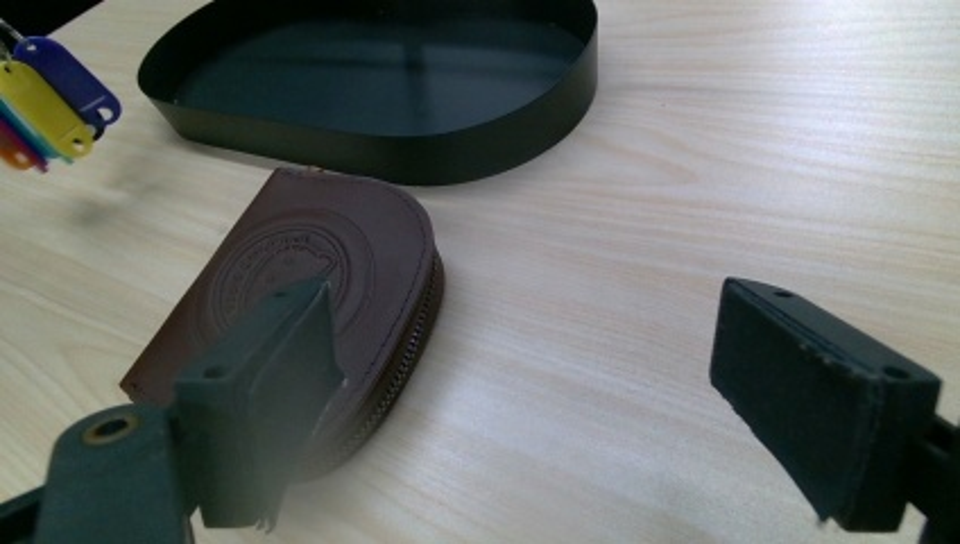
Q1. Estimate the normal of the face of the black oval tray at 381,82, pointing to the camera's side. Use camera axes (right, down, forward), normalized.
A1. (-0.20, -0.58, -0.79)

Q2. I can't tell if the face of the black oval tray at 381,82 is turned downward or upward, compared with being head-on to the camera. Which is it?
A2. Up.

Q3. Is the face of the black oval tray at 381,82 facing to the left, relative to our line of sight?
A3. Yes.

